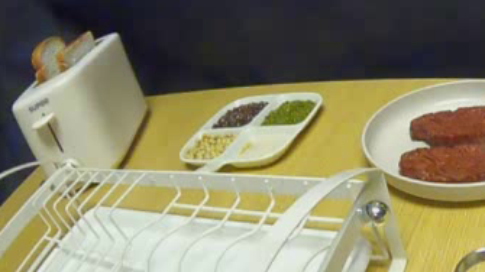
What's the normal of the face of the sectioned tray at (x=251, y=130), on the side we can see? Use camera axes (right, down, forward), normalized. (-0.33, -0.83, -0.45)
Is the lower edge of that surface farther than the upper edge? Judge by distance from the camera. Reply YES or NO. NO
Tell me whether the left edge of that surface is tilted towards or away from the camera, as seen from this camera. away
